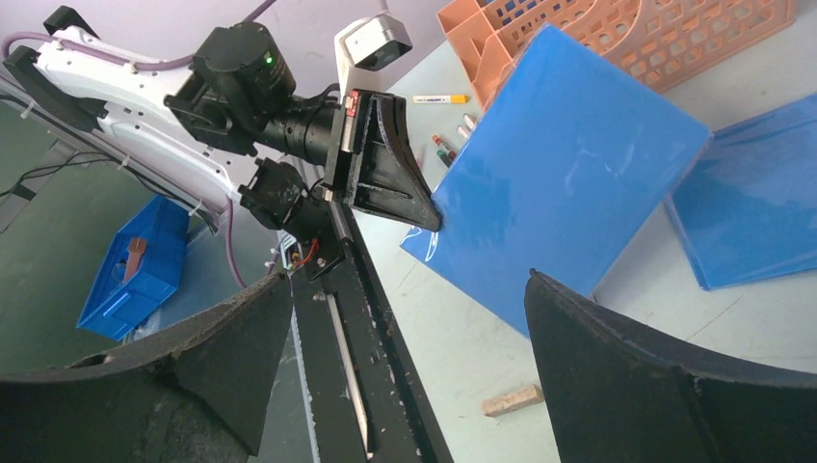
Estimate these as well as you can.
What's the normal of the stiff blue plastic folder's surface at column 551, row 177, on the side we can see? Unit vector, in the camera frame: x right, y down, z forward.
[-0.26, 0.19, -0.95]
